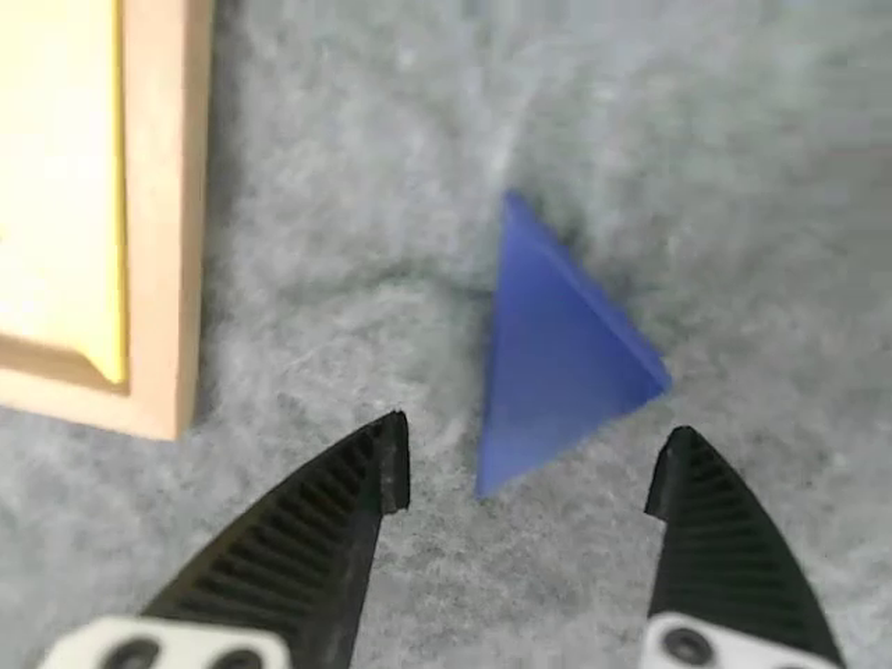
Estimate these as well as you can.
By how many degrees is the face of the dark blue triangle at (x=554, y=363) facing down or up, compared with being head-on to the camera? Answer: Down by 35 degrees.
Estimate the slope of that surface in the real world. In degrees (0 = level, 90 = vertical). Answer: 3 degrees.
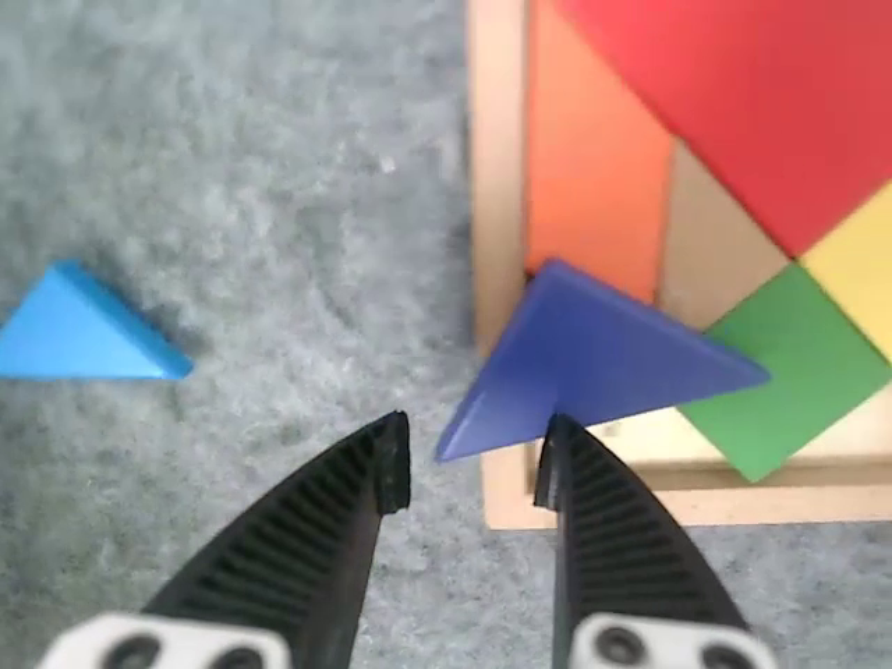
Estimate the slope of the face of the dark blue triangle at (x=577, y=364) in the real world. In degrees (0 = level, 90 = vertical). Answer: 2 degrees.
